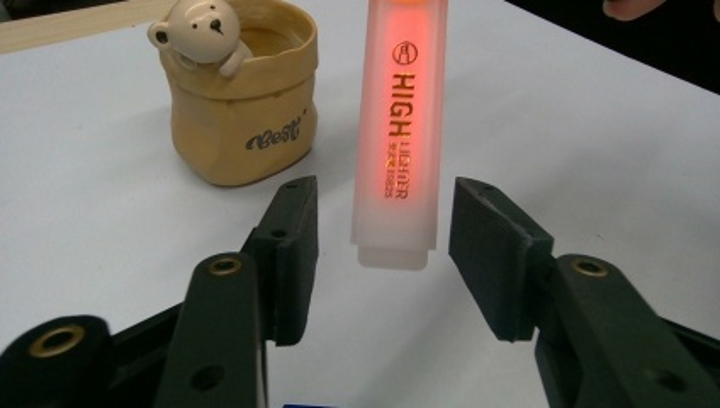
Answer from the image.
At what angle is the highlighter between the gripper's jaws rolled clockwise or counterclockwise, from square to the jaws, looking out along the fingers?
5° CW.
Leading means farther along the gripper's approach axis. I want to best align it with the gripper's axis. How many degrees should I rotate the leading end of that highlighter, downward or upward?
Turn it 71° down.
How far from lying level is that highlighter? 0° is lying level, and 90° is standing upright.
38°.
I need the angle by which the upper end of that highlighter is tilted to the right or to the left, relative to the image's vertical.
4° right.
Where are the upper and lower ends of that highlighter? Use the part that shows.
<411, 0> and <391, 268>
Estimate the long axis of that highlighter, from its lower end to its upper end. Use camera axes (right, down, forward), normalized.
[0.08, -1.00, 0.03]
